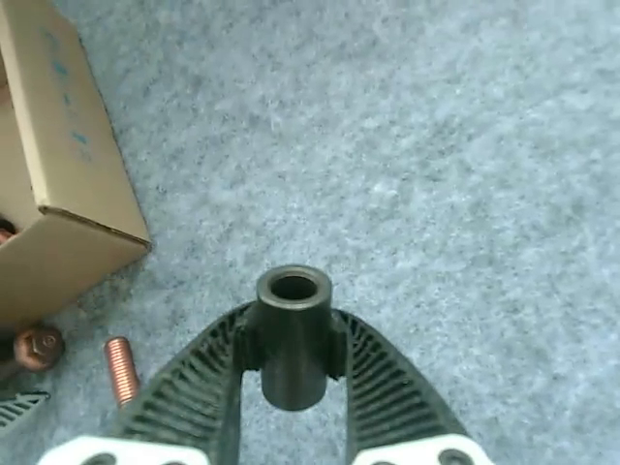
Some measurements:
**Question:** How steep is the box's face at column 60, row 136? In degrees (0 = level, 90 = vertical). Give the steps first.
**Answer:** Normal (right, down, forward): (0.85, -0.50, -0.16)
Up: (-0.35, -0.24, -0.91)
Result: 88°

